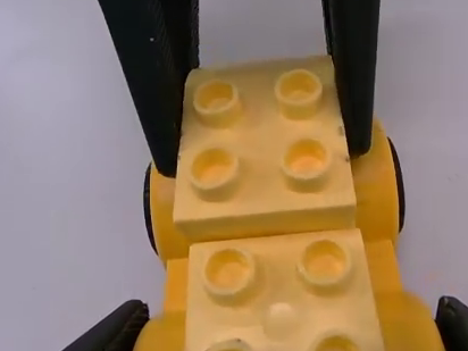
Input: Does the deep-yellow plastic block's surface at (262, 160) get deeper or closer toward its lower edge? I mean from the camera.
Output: Closer
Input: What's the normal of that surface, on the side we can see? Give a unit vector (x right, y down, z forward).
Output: (-0.16, -0.47, -0.87)
